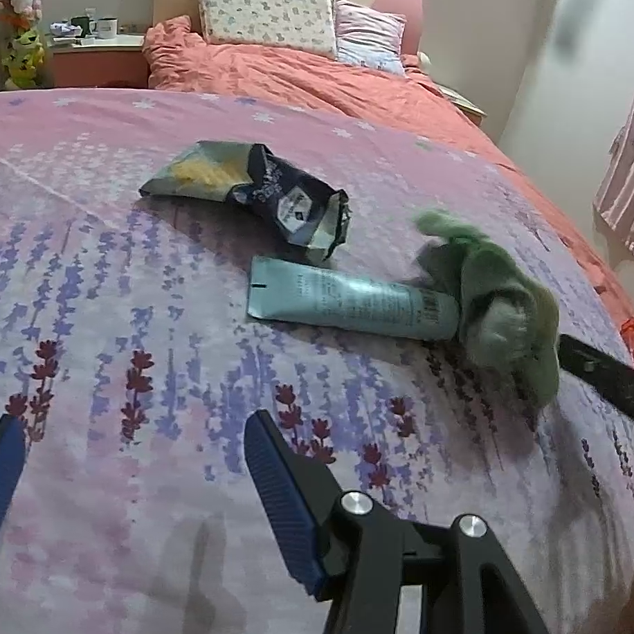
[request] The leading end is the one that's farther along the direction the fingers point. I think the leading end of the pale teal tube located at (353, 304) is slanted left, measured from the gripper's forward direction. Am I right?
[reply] Yes
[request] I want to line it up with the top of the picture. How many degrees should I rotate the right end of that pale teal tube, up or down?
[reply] Turn it 11° up
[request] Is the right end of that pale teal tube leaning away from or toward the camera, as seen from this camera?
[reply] Away from the camera
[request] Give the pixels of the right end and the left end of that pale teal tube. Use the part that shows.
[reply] (457, 325) and (248, 285)
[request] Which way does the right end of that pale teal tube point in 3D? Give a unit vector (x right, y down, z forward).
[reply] [0.98, 0.17, 0.14]
